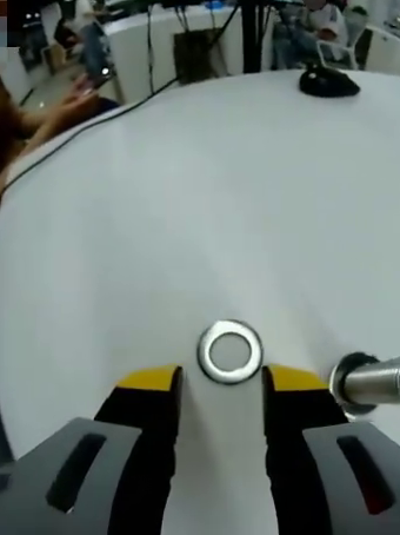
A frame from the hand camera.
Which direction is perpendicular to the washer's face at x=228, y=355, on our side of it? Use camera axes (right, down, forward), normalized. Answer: (-0.12, -0.45, -0.89)
